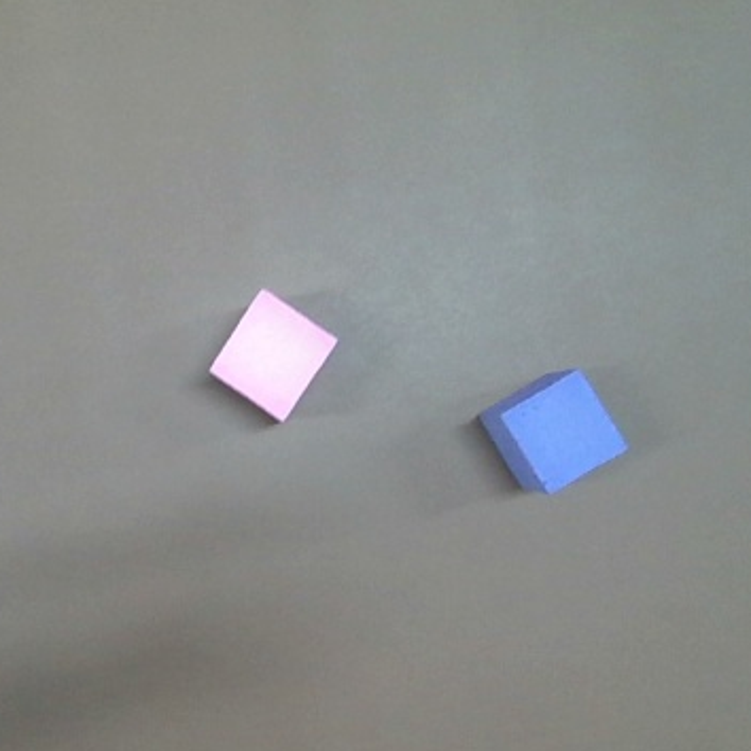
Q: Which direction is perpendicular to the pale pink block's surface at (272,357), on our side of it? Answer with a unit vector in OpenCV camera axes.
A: [0.10, -0.06, -0.99]
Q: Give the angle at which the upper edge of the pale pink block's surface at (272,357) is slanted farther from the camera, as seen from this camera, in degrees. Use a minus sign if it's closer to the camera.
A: 5
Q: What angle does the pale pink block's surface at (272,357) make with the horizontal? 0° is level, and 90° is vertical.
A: 2 degrees
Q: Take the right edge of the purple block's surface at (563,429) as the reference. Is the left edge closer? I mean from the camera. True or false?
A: True
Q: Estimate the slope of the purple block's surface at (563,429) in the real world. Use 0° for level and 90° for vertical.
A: 2 degrees
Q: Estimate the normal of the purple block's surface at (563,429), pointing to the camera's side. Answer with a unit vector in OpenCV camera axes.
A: [0.10, -0.08, -0.99]
